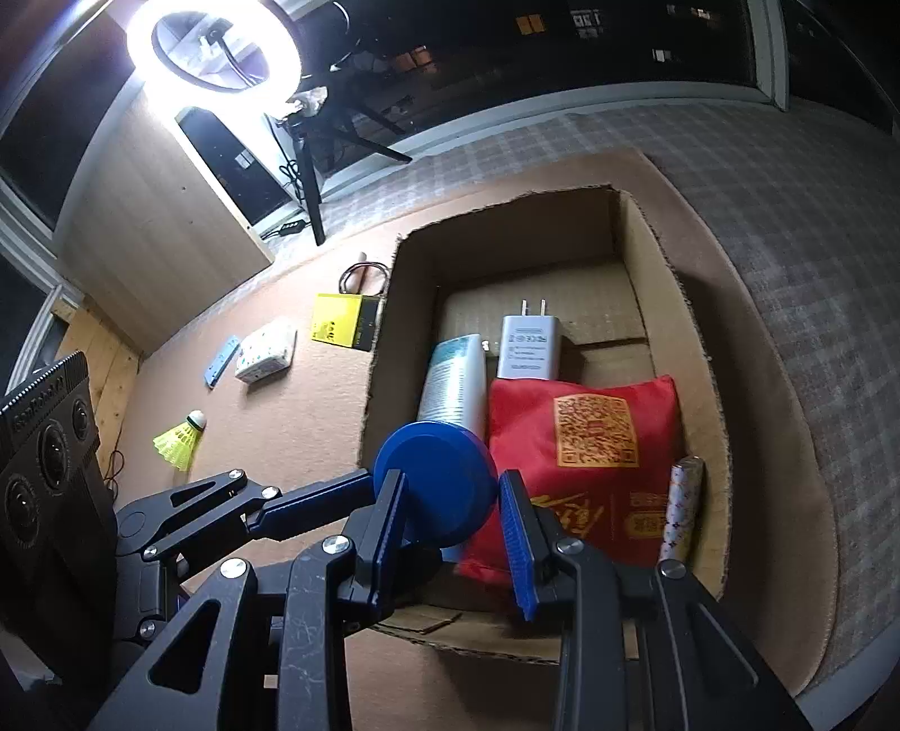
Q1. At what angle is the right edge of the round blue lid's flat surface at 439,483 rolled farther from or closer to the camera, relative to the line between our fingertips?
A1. Closer to the camera by 14 degrees.

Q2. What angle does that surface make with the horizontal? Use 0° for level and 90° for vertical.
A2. 18 degrees.

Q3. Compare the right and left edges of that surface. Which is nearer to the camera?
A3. The right edge.

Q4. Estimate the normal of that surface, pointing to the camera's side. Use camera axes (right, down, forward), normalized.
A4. (-0.25, -0.23, -0.94)

